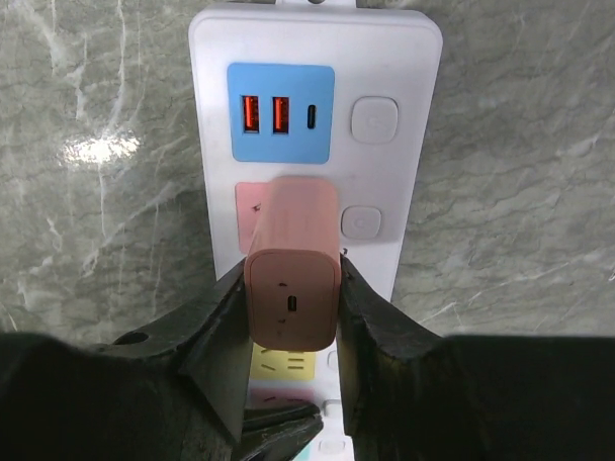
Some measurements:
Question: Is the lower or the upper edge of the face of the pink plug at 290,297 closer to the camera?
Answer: Upper

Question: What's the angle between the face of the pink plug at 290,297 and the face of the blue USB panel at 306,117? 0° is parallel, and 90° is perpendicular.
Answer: 6°

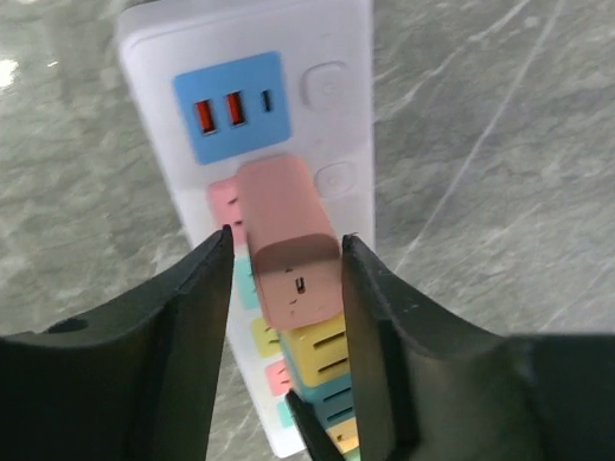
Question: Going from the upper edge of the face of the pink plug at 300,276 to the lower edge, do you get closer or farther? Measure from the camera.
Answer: Farther

